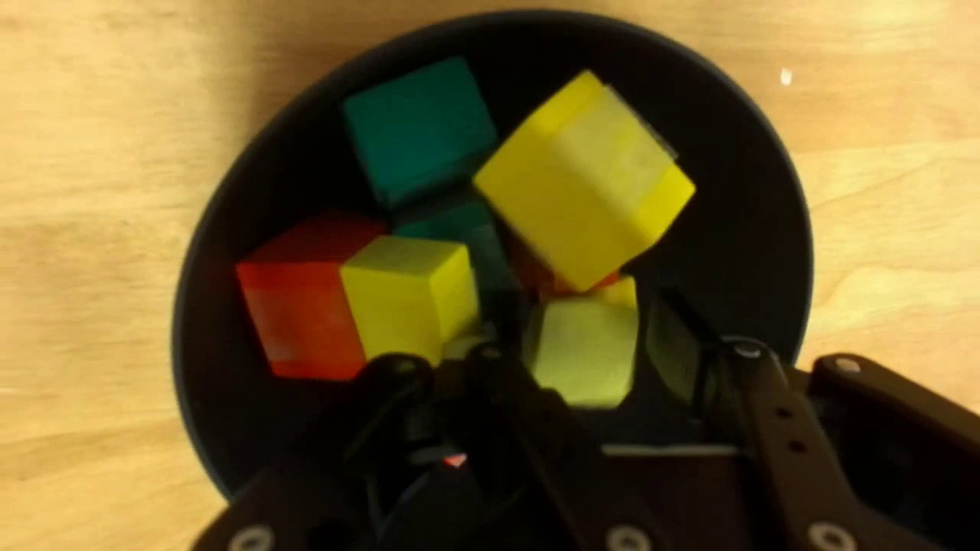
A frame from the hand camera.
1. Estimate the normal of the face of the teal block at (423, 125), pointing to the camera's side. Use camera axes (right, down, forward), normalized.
x=0.02, y=0.13, z=-0.99
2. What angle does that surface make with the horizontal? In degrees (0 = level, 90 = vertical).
19 degrees
